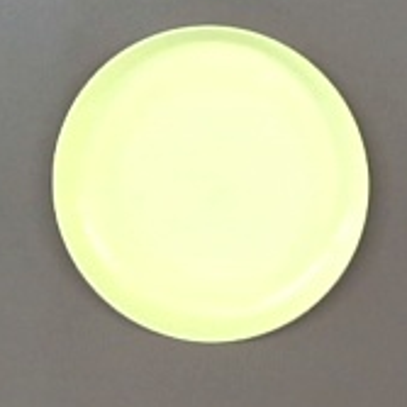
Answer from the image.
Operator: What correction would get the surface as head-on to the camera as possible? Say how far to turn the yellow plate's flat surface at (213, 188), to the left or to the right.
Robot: Turn it to the right by 4 degrees
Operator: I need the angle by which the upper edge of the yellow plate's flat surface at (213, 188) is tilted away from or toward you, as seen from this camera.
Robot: Toward me by 6 degrees
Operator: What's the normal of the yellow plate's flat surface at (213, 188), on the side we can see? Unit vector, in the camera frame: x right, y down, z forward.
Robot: [-0.08, 0.13, -0.99]
